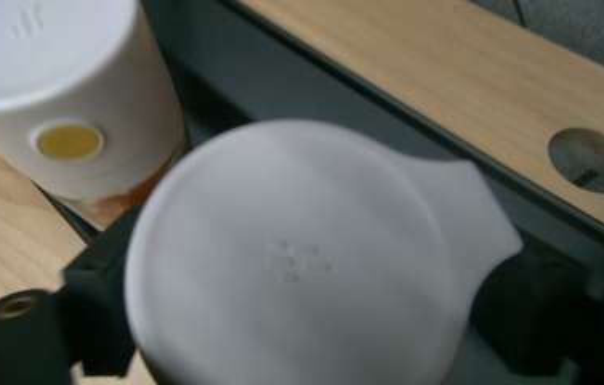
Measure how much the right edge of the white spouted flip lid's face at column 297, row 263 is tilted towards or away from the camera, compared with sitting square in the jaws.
1° away
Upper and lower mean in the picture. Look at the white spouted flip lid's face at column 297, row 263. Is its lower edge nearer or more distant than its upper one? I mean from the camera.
nearer
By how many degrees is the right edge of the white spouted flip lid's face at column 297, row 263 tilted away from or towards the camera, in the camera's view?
6° away
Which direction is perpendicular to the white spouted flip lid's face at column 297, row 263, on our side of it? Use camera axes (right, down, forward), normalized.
[0.11, -0.45, -0.89]
